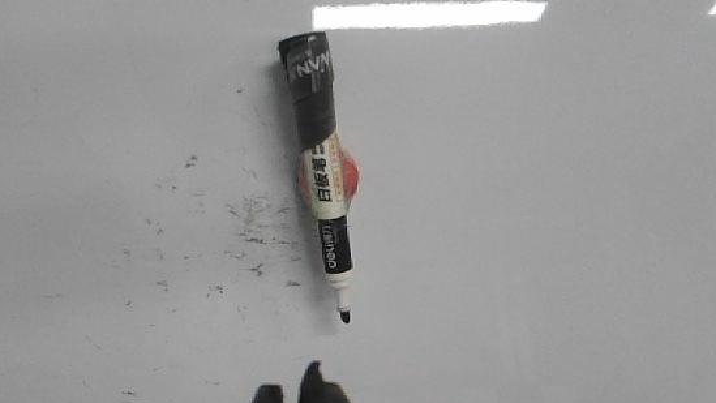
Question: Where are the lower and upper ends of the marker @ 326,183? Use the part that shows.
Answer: 347,322 and 304,34

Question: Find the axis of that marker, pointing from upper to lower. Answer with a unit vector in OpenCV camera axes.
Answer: [0.13, 0.95, 0.30]

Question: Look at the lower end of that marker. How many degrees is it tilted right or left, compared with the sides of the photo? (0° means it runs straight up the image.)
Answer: Right by 9°

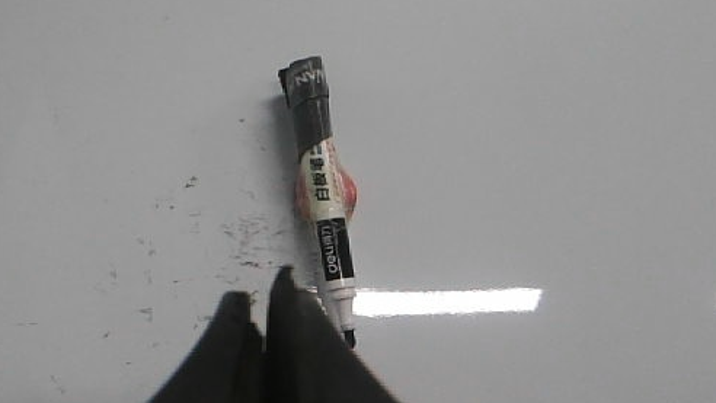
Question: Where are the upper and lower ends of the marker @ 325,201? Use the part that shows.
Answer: 302,58 and 350,347

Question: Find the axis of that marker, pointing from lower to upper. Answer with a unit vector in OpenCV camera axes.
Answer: [-0.17, -0.98, 0.11]

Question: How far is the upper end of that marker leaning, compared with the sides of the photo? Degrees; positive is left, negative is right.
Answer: 10

